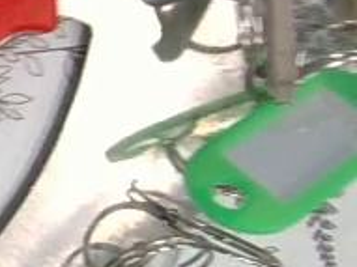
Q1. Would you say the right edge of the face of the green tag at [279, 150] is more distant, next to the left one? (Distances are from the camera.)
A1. yes

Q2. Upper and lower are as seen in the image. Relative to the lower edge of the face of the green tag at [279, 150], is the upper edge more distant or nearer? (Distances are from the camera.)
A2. more distant

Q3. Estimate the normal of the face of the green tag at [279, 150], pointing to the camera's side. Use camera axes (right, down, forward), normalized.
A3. [0.34, -0.62, -0.71]

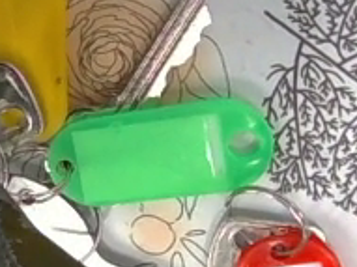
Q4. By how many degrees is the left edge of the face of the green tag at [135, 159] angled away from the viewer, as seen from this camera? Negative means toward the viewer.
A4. 4

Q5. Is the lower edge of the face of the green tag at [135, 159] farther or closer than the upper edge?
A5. farther

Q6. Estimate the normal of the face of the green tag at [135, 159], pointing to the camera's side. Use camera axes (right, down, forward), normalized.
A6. [-0.02, 0.30, -0.95]

